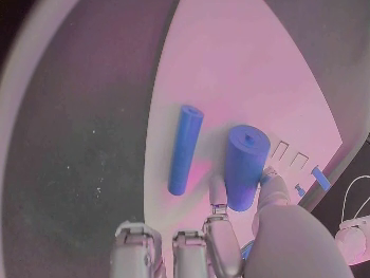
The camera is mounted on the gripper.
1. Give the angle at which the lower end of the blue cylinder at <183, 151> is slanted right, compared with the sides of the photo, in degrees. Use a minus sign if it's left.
-12
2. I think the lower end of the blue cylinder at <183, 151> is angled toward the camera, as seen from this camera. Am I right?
nope
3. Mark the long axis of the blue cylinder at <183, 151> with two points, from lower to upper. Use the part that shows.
<176, 195> and <194, 107>
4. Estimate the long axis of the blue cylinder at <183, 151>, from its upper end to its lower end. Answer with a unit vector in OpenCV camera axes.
(-0.23, 0.89, 0.40)
